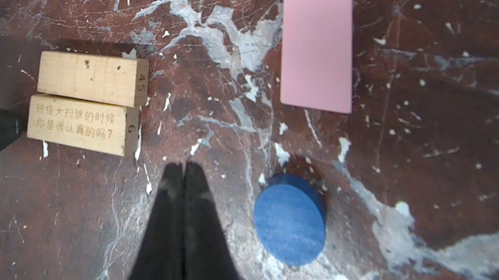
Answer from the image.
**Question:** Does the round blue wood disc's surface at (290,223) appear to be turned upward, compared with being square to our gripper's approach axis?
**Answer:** Yes.

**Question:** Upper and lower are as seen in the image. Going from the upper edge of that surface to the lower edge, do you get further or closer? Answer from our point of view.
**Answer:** Further.

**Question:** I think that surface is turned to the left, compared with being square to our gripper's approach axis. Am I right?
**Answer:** Yes.

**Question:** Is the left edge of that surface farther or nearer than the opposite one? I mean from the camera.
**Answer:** Farther.

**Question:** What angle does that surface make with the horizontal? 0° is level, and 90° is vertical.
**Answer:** 1°.

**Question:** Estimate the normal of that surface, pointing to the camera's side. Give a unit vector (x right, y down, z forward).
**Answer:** x=-0.23, y=0.18, z=-0.96

